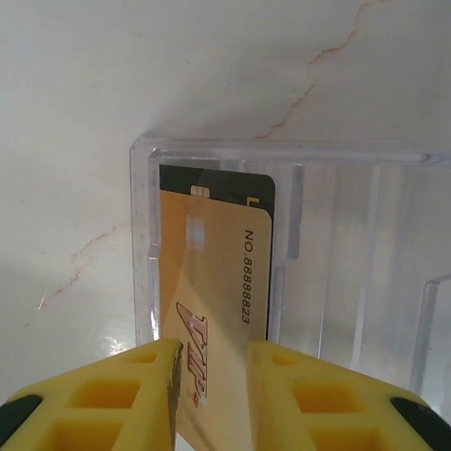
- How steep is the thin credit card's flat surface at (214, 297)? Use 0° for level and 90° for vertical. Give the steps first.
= Normal (right, down, forward): x=-0.63, y=0.14, z=-0.77
Up: x=-0.05, y=0.23, z=-0.97
Result: 36°.
